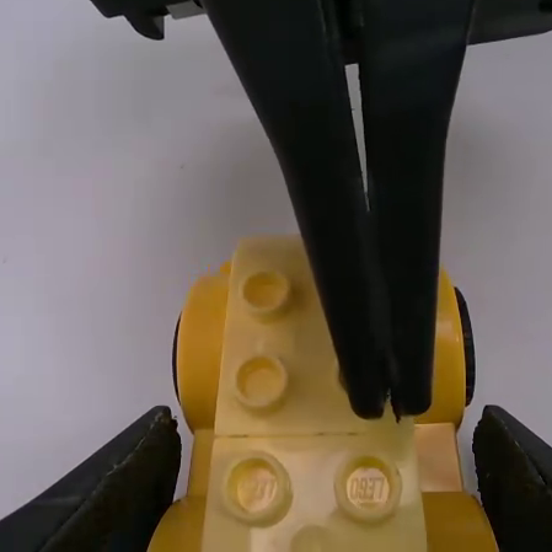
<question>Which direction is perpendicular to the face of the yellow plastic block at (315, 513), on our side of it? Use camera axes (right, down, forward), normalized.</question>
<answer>(-0.13, -0.45, -0.88)</answer>
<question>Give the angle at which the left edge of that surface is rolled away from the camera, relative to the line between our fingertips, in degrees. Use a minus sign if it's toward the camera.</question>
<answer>3</answer>
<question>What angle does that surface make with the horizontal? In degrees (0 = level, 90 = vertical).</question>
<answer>5°</answer>
